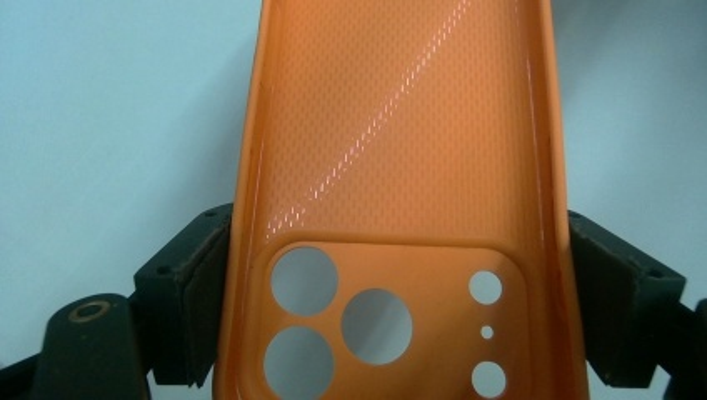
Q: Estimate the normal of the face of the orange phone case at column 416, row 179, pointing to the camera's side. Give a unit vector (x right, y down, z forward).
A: x=-0.02, y=-0.22, z=-0.98
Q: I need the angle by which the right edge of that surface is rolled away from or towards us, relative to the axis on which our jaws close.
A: towards by 1 degree
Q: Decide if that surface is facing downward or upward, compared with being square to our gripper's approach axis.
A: up
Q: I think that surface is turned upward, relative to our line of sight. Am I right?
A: yes
